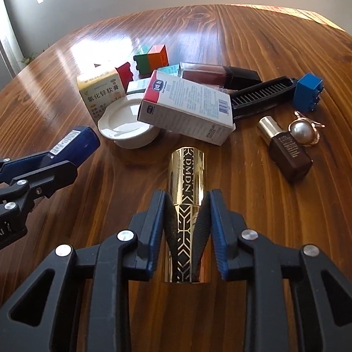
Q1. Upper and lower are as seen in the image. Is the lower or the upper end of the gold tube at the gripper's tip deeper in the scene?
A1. upper

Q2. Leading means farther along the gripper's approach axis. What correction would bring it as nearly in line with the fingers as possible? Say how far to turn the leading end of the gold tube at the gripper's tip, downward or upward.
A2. turn it 38° down

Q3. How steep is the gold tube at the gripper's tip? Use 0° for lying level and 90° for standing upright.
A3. 5°

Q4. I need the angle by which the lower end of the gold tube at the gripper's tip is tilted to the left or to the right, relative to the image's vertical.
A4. 1° left

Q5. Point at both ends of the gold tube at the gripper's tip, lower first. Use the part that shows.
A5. column 185, row 282 and column 188, row 147

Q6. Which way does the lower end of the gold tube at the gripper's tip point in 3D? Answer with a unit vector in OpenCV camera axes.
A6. (-0.05, 0.88, -0.47)

